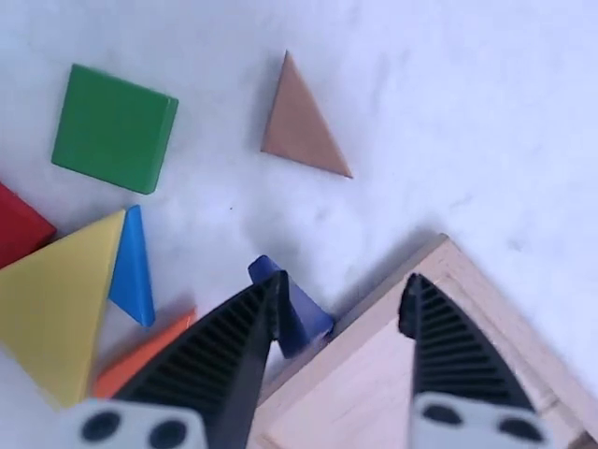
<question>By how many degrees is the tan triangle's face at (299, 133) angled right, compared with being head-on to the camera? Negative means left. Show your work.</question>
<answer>Normal (right, down, forward): x=0.05, y=0.26, z=-0.96
Result: 3</answer>
